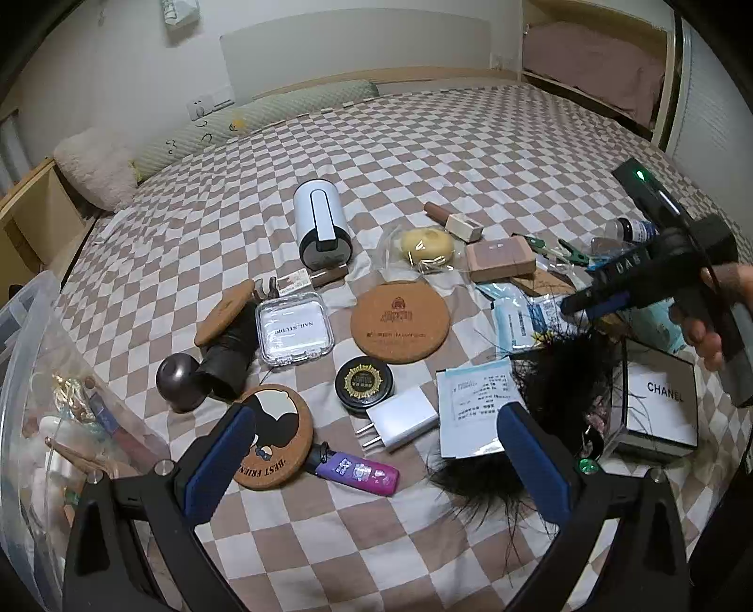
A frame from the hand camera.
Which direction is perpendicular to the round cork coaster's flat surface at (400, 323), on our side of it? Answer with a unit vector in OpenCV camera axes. [-0.12, -0.62, -0.77]
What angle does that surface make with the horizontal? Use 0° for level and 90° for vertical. 3 deg
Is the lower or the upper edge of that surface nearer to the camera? lower
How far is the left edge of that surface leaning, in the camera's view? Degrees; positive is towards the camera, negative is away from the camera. -4
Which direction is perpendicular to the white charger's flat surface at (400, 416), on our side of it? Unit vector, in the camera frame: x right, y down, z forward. [-0.12, -0.63, -0.76]
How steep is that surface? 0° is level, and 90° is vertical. 3 deg
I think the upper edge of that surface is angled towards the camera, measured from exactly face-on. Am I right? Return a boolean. false
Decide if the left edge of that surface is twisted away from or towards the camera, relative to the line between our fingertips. away
